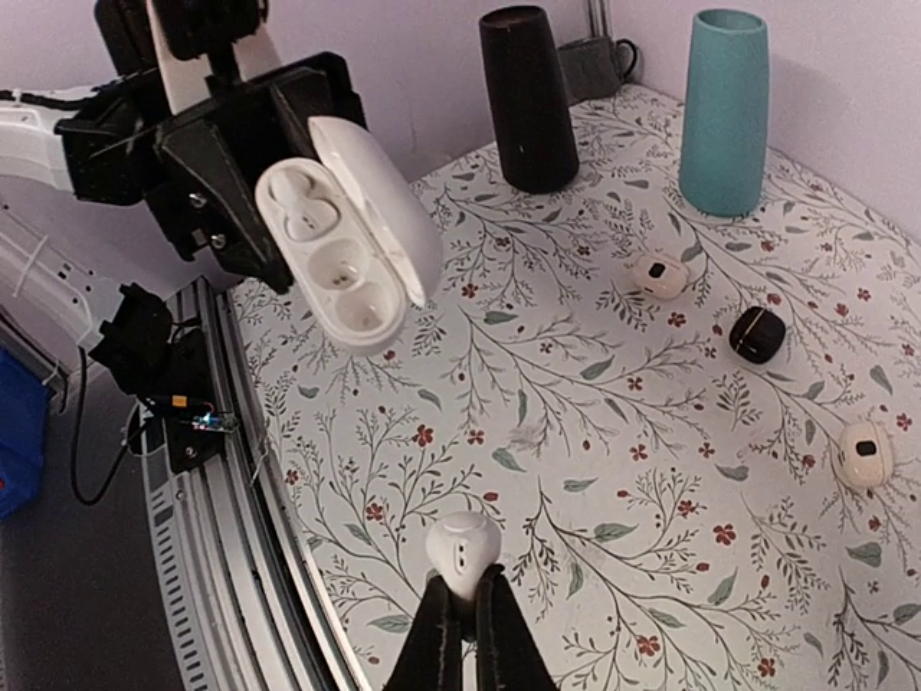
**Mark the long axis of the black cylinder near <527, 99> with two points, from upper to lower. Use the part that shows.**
<511, 6> and <540, 192>

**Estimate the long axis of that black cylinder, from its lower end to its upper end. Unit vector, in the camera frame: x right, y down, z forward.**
[-0.20, -0.62, -0.76]

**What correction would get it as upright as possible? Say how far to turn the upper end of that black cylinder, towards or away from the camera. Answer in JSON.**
{"turn": "towards", "degrees": 2}

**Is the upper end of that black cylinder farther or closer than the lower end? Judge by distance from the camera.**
Closer

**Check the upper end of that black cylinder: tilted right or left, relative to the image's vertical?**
Left

